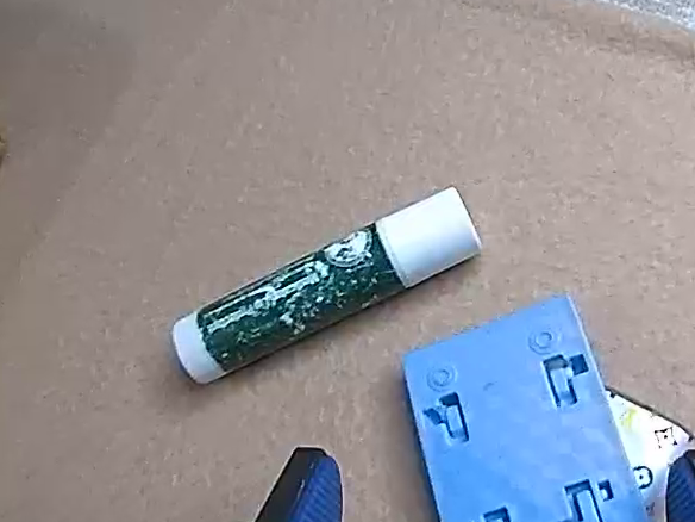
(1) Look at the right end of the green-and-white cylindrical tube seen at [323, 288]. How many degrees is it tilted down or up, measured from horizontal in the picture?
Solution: 27° up
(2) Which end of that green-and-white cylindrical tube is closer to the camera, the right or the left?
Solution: the right end
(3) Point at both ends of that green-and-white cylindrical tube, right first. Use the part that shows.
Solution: [469, 216] and [179, 361]
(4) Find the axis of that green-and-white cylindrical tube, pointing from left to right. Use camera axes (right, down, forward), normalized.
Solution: (0.89, -0.44, -0.14)
